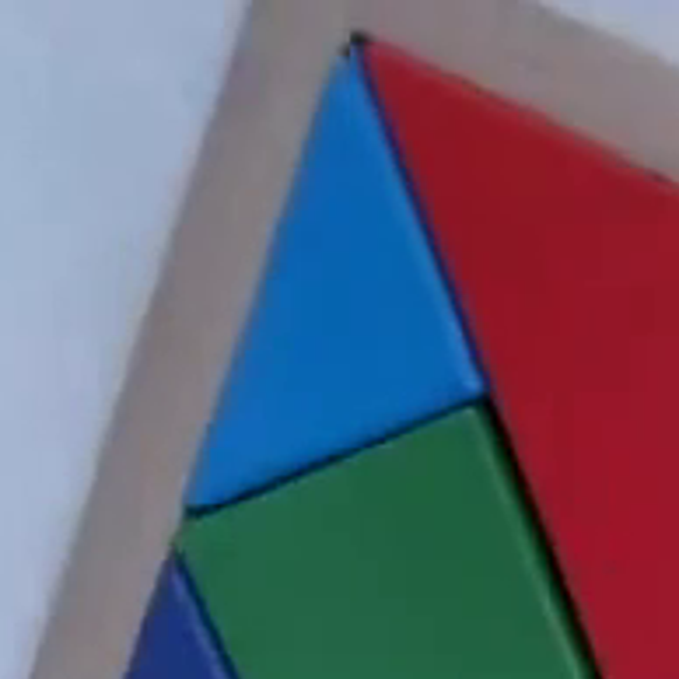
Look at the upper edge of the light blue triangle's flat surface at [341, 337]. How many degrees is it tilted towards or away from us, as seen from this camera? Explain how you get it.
Normal (right, down, forward): (-0.47, 0.02, -0.88)
Result: 1 deg towards us

